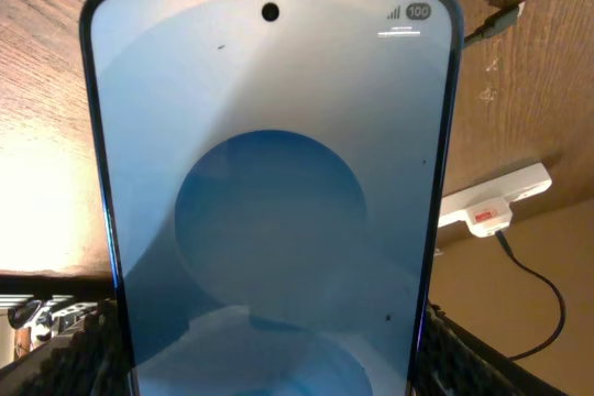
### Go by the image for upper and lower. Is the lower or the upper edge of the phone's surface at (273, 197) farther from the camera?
Lower.

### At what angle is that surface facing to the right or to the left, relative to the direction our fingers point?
0 degrees.

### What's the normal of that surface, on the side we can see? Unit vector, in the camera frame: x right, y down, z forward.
[0.05, 0.29, -0.95]

